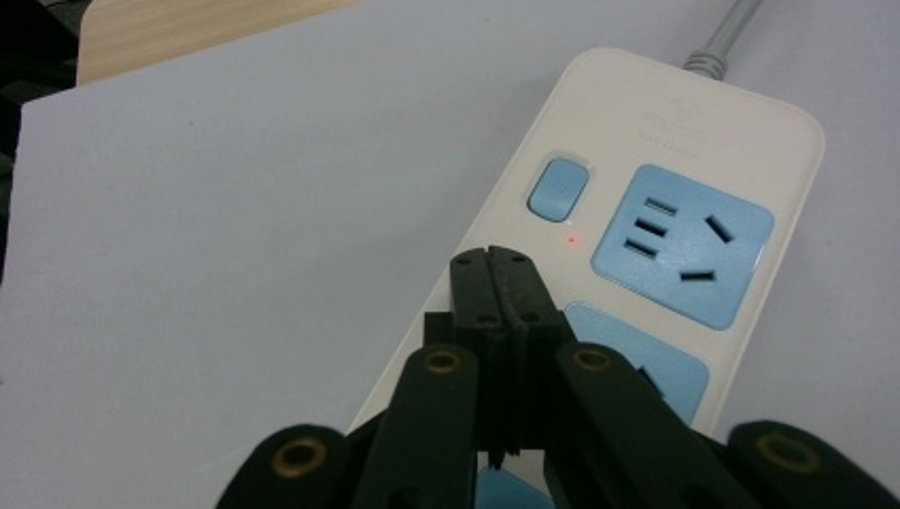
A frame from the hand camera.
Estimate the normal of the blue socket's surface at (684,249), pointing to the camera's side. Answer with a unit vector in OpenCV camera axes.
x=-0.14, y=-0.34, z=-0.93
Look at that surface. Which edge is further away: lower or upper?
Upper
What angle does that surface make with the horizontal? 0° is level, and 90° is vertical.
1 degree
